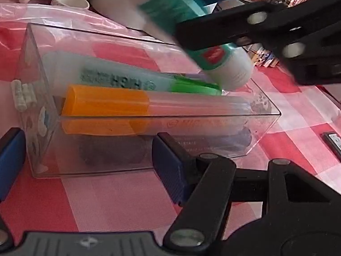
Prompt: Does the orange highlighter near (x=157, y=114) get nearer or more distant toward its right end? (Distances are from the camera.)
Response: more distant

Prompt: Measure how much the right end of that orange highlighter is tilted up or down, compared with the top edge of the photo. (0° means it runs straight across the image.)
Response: down by 3°

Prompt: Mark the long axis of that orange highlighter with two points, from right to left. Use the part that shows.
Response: (x=253, y=117) and (x=62, y=108)

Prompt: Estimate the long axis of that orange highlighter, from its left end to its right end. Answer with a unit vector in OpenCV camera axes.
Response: (0.77, 0.02, 0.64)

